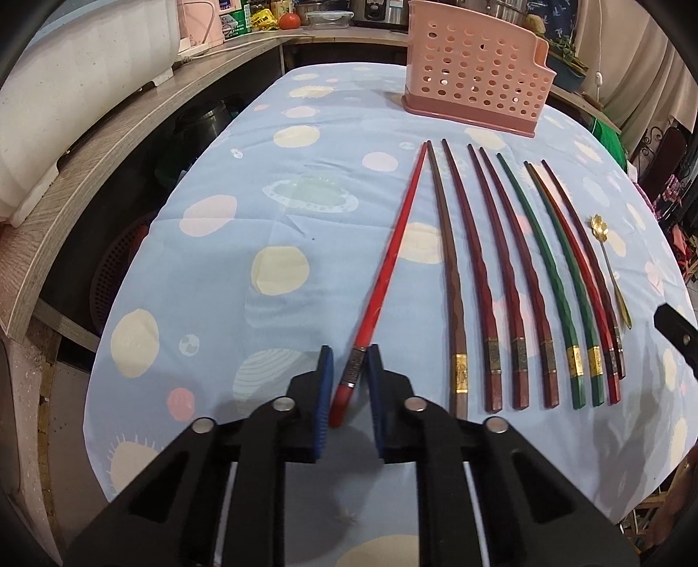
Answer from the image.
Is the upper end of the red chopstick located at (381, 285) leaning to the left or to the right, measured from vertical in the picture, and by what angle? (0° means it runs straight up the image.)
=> To the right by 18 degrees
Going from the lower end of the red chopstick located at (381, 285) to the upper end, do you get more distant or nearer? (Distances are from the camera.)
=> More distant
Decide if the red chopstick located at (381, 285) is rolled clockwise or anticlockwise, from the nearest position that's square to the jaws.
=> Clockwise
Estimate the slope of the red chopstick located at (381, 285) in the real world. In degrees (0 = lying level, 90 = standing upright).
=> 0 degrees
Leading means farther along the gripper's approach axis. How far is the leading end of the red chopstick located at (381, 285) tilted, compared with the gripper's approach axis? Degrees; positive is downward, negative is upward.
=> -45
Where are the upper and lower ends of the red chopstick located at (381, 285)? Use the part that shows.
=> (425, 142) and (331, 426)
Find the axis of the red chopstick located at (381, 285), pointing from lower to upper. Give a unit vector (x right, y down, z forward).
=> (0.33, -0.82, 0.46)
